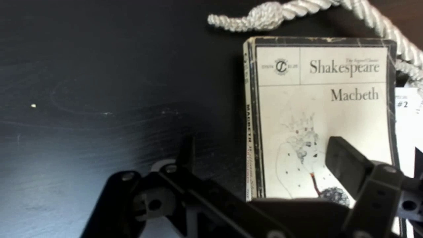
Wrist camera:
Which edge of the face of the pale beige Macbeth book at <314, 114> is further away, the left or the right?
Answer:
right
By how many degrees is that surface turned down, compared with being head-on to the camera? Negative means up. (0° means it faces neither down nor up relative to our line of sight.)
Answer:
0
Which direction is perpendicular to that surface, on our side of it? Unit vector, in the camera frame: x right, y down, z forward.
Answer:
x=0.20, y=0.02, z=-0.98
